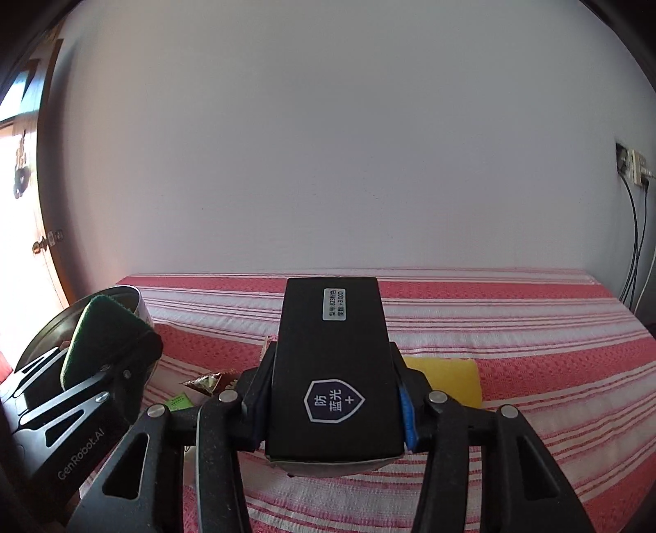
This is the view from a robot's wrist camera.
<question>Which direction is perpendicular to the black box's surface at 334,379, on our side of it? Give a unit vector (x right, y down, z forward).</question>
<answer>[-0.03, -0.79, -0.61]</answer>
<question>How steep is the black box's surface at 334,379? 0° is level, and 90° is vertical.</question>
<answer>16°</answer>
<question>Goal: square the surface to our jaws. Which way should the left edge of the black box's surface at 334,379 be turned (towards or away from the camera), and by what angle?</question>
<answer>Turn it towards the camera by 2°</answer>
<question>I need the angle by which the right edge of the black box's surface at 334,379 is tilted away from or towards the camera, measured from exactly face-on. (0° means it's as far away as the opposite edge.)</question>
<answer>Towards the camera by 1°</answer>
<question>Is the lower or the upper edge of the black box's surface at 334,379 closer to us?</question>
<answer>The lower edge</answer>
